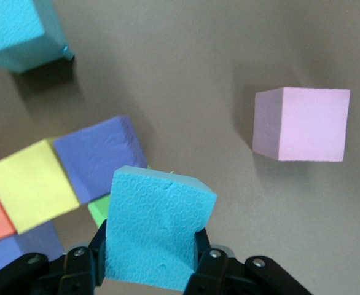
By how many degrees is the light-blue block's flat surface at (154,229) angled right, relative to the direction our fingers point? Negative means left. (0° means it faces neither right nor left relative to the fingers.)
5
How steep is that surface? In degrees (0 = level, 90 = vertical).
5 degrees
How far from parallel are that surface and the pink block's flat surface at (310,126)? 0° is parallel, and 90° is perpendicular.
4 degrees
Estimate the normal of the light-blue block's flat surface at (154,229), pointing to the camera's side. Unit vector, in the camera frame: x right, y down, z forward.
(0.13, 0.04, -0.99)
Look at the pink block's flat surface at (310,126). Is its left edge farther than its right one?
Nope
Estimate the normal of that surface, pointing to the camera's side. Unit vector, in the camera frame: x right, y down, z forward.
(0.09, 0.11, -0.99)
